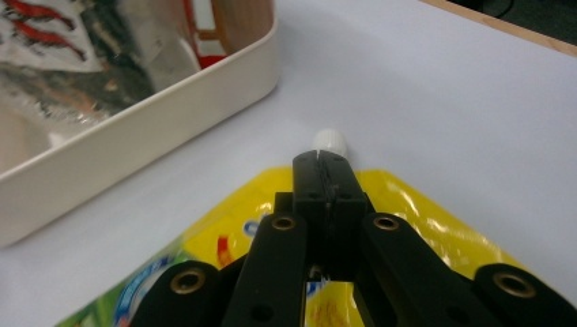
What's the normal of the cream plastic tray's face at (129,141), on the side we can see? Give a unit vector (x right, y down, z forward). (0.60, 0.71, -0.38)
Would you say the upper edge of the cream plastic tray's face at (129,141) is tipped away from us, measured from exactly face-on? Nope.
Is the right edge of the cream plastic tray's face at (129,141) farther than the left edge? Yep.
